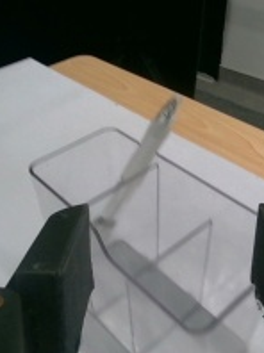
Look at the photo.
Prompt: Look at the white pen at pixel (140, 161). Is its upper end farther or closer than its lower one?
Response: Closer

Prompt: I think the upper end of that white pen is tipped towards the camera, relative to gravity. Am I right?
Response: No

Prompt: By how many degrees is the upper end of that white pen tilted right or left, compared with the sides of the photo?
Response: 30 degrees right

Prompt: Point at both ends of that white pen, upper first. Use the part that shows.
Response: (178, 96) and (103, 224)

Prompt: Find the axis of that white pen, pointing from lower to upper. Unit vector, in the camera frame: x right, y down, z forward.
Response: (0.47, -0.81, -0.34)

